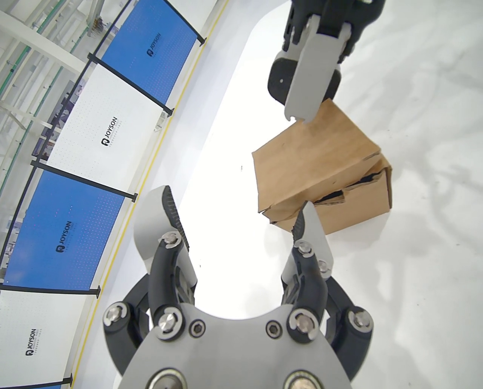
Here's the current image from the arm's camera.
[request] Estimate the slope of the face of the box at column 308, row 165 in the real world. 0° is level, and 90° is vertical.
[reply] 6°
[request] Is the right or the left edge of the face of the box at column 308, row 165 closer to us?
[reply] The right edge
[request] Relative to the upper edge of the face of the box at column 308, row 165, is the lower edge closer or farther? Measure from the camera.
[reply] Closer
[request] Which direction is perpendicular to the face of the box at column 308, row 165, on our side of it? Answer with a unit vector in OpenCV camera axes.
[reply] (-0.63, -0.43, -0.64)
